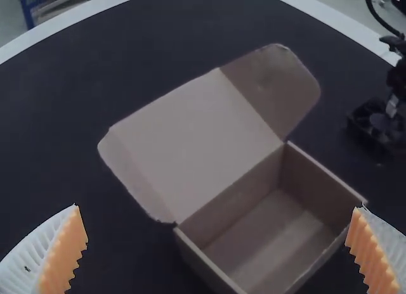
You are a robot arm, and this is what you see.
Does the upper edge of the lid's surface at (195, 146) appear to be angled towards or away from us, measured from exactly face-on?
away
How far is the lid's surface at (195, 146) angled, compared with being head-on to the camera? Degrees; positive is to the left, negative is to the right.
-11
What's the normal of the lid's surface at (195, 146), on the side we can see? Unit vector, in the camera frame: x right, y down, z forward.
(0.21, -0.34, -0.92)
